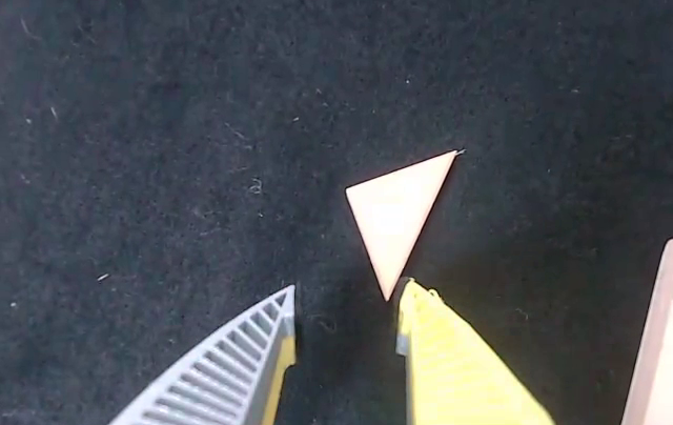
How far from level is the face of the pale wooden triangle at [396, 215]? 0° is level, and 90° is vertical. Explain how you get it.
Normal (right, down, forward): x=0.03, y=-0.07, z=-1.00
Up: x=0.02, y=-0.08, z=-1.00
Result: 0°
